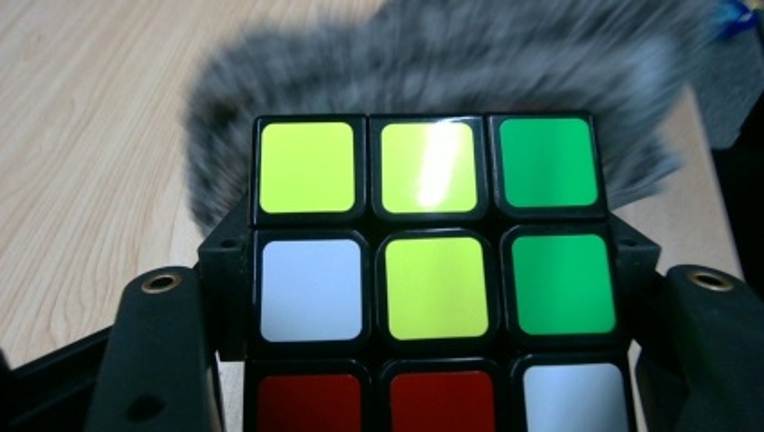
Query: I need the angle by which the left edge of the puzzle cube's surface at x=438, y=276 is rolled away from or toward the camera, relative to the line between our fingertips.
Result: 0°.
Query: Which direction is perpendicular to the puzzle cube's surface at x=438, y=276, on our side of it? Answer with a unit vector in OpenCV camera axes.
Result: x=-0.01, y=-0.21, z=-0.98
